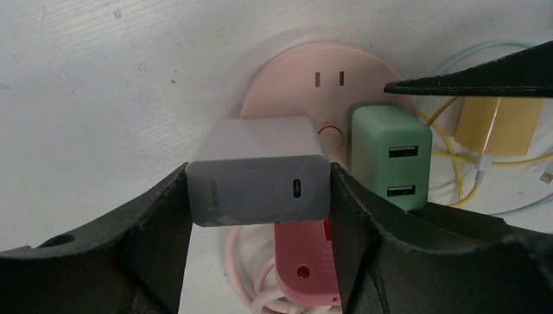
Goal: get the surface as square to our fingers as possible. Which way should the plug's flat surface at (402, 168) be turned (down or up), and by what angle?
turn it down by 36°
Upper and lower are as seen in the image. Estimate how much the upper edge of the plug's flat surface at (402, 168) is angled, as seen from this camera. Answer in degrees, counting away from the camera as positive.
-23
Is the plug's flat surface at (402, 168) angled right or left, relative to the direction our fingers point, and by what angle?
right by 2°
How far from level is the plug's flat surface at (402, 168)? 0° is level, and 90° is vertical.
8°
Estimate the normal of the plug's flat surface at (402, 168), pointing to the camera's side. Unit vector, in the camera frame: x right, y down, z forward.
(0.03, 0.34, -0.94)
